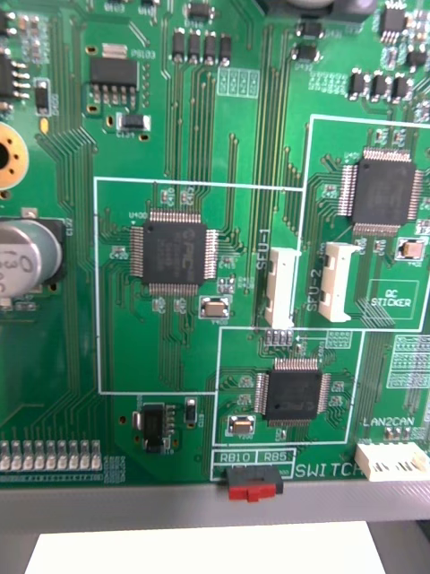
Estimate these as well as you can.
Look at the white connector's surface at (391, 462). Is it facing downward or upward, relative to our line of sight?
Up.

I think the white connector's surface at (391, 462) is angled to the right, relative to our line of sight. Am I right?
Yes.

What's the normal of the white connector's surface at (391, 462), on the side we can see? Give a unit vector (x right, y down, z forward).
(0.18, -0.75, -0.63)

